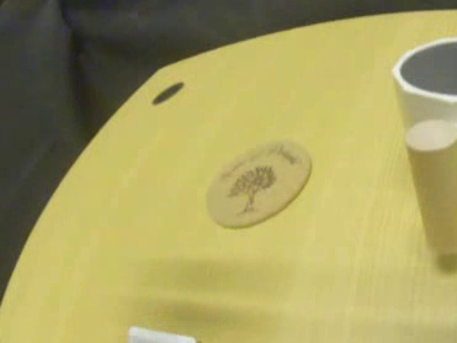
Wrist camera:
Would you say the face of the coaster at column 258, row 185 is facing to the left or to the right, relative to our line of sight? left
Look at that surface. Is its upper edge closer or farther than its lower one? farther
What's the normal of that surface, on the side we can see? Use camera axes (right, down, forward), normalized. [-0.49, -0.69, -0.53]
